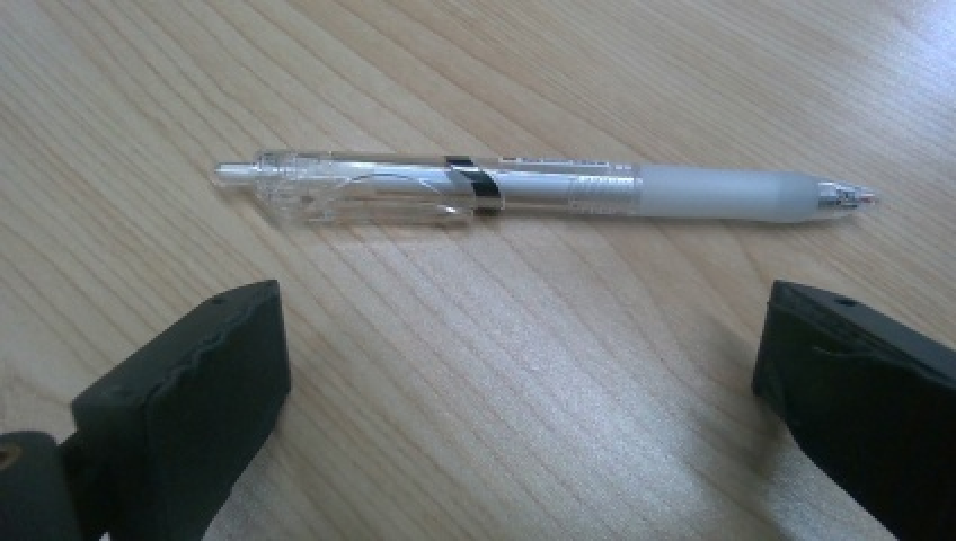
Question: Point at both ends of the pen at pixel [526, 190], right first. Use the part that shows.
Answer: [877, 192] and [215, 189]

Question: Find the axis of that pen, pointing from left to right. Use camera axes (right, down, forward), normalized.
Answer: [1.00, 0.01, -0.03]

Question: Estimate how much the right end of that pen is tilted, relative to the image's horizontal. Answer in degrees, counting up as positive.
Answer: 0

